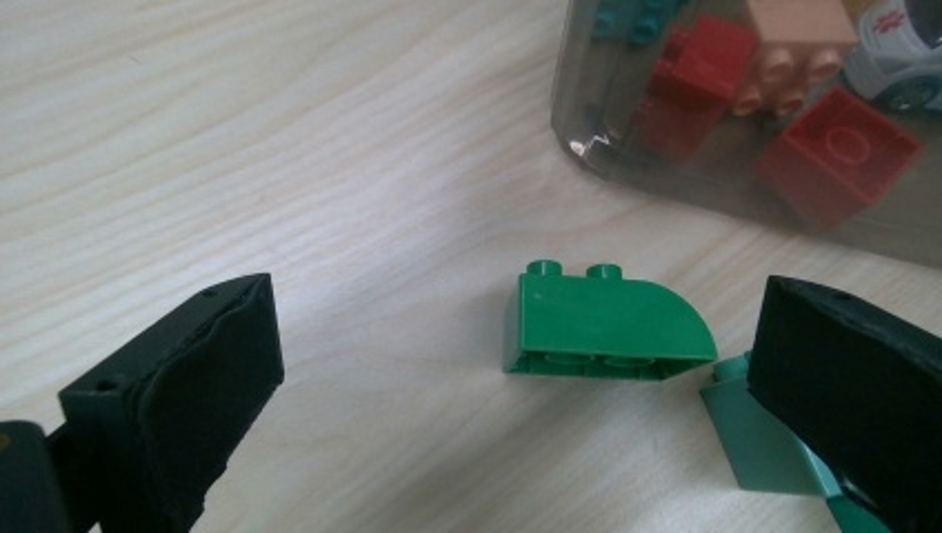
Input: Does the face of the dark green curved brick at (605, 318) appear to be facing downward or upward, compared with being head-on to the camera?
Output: up
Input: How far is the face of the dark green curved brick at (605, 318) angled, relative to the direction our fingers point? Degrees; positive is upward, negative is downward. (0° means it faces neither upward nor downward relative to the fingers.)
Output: 40
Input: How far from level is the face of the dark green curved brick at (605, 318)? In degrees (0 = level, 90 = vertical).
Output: 1 degree
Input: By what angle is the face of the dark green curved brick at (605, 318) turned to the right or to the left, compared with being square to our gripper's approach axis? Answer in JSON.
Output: {"direction": "right", "degrees": 2}
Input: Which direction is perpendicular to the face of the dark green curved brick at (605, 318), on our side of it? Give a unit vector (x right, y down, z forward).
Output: (0.03, -0.38, -0.93)
